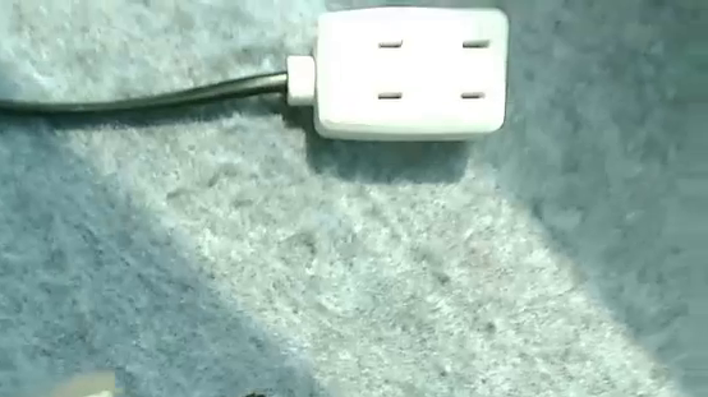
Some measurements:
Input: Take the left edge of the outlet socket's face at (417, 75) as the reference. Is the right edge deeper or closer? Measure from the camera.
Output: Deeper
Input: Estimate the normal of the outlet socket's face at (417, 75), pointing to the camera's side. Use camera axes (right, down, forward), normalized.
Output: (0.14, -0.04, -0.99)
